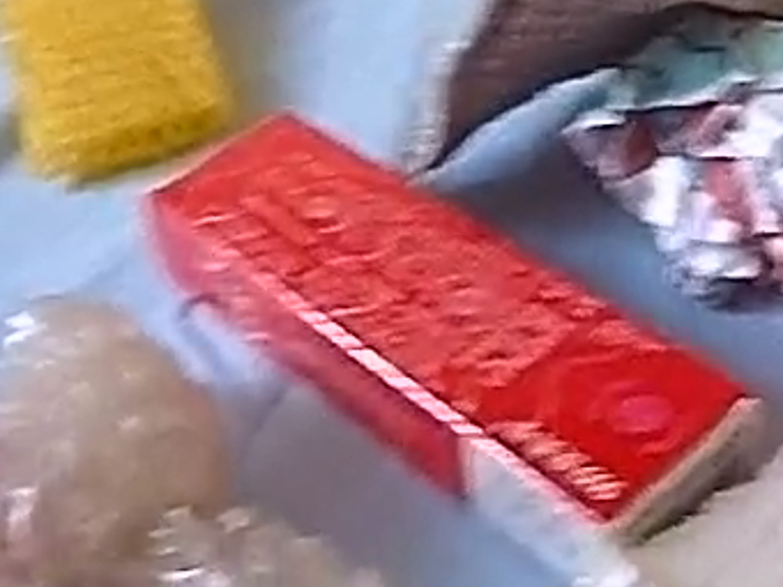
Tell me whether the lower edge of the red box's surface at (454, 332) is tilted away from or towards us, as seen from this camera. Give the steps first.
Normal (right, down, forward): (-0.17, -0.71, -0.69)
Result: Towards us.
